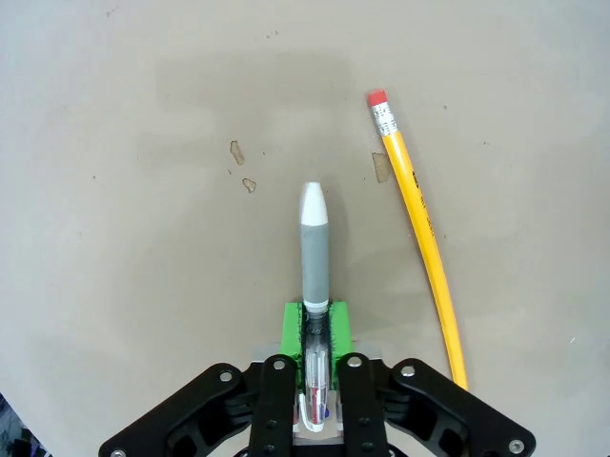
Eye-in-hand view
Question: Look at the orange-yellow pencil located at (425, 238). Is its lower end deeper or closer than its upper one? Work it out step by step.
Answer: Ends: lower (463, 390); upper (372, 91)
Axis, upper to lower (right, down, forward): [0.39, 0.88, 0.27]
Result: deeper

